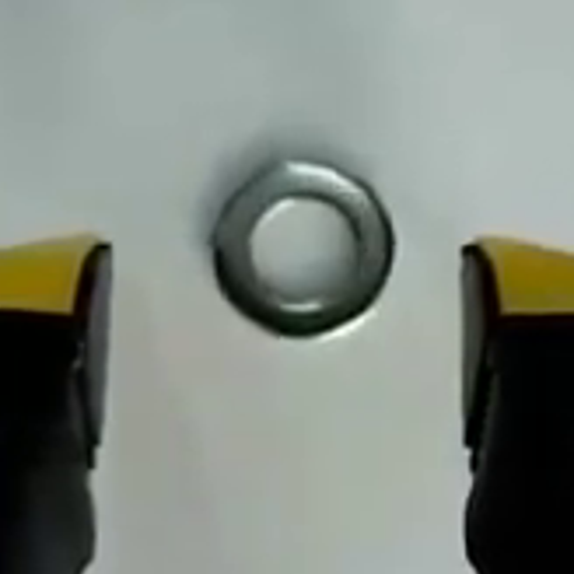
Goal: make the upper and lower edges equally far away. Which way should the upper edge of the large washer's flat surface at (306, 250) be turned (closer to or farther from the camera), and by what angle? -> turn it farther from the camera by 3 deg
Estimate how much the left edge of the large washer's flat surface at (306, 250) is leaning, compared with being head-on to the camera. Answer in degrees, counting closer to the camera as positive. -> -2
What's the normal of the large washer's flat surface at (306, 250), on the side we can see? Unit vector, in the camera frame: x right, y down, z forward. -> [-0.06, 0.10, -0.99]
